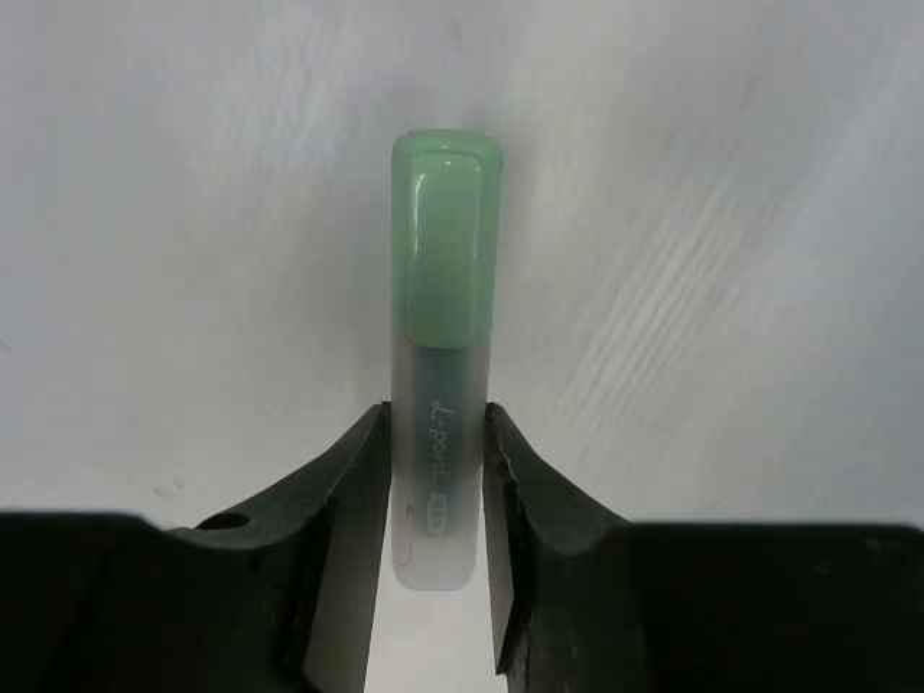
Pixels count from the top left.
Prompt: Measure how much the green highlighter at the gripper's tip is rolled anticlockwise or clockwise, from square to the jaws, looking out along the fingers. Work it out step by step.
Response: Ends: upper [443, 130]; lower [433, 588]
Axis, lower to upper (right, down, forward): (0.04, -0.94, -0.33)
Fingers: (0.01, -0.77, 0.64)
Result: clockwise by 2 degrees

